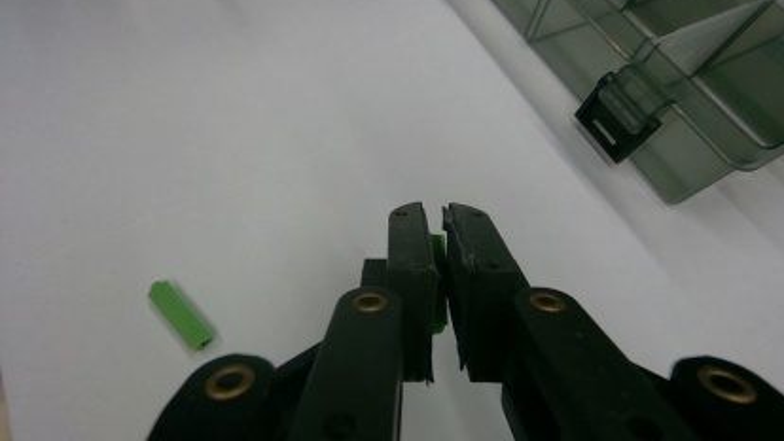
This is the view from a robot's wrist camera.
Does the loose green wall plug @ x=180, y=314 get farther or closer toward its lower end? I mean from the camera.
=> closer
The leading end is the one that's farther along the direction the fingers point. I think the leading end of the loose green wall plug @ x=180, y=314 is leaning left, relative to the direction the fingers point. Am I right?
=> yep
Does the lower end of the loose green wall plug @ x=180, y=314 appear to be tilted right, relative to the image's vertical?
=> yep
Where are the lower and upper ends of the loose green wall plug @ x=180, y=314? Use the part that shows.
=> x=205, y=345 and x=154, y=282
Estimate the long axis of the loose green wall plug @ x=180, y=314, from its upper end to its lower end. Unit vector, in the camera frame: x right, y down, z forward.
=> (0.71, 0.65, -0.25)
